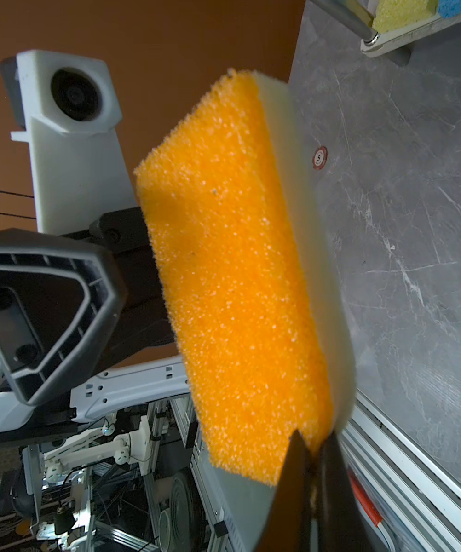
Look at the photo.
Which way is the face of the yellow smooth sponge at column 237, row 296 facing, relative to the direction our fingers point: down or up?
up
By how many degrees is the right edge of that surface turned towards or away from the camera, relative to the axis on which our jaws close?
36° towards the camera
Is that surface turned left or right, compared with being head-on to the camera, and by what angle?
51° left
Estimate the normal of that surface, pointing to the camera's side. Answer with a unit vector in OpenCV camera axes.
(-0.77, 0.19, -0.61)
